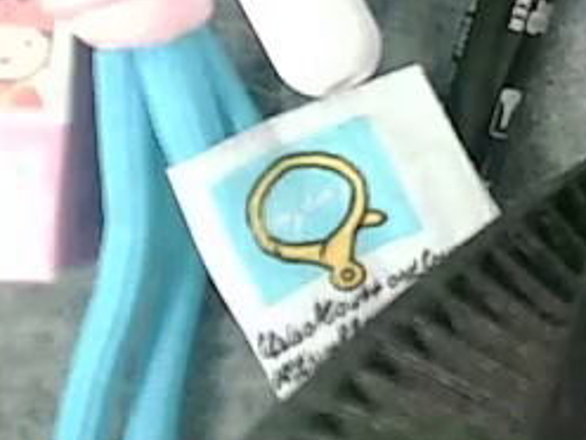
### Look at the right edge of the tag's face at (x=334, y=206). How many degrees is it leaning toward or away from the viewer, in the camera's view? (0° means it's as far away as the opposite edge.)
toward by 5°

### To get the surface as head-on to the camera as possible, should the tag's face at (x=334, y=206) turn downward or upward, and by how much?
turn it down by 1°

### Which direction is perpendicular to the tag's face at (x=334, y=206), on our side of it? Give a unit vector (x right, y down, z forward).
[-0.13, -0.01, -0.99]

